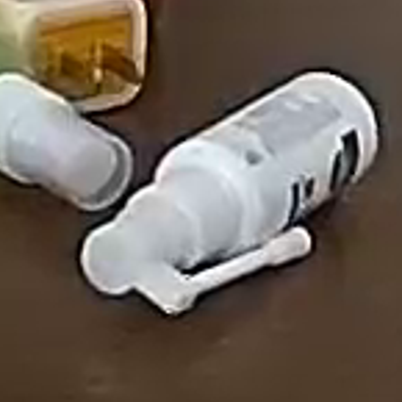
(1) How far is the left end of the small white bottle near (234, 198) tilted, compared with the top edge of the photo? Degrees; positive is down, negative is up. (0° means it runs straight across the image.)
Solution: 36
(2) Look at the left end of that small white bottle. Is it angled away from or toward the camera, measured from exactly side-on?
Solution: toward
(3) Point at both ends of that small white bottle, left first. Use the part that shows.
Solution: (99, 297) and (368, 98)
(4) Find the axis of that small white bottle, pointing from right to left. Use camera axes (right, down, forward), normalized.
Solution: (-0.56, 0.40, -0.73)
